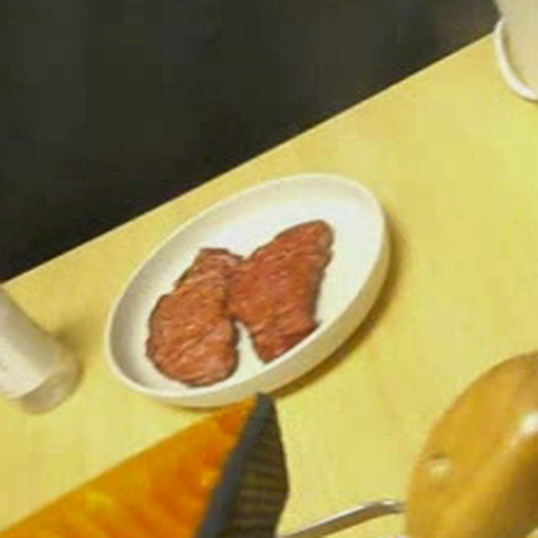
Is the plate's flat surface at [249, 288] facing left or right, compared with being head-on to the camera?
left
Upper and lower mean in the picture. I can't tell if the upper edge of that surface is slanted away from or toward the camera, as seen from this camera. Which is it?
away
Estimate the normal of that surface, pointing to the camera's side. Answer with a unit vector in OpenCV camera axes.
(-0.53, -0.65, -0.55)
